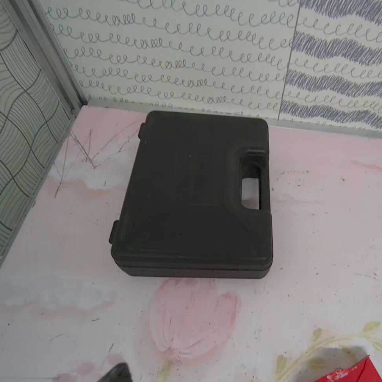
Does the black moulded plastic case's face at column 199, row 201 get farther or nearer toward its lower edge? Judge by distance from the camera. nearer
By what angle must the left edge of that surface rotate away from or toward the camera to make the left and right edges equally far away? turn it 6 deg toward the camera
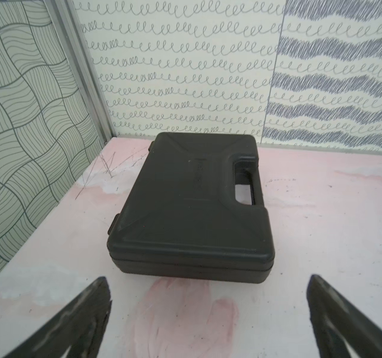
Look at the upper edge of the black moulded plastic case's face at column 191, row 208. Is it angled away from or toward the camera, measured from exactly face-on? away
